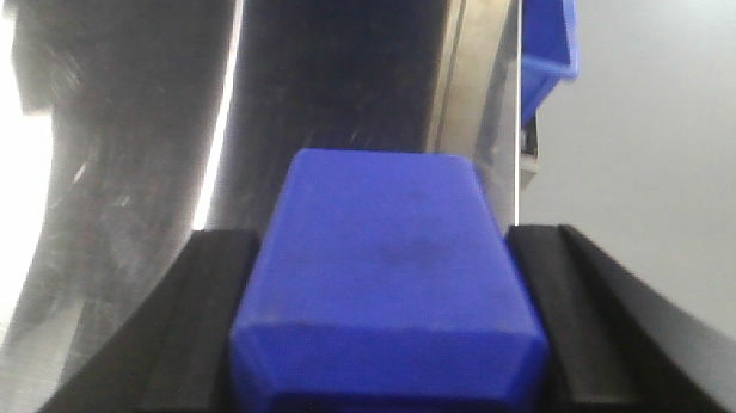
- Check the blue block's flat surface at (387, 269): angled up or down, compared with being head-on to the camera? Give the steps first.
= Normal (right, down, forward): x=-0.01, y=-0.85, z=-0.53
Result: Up
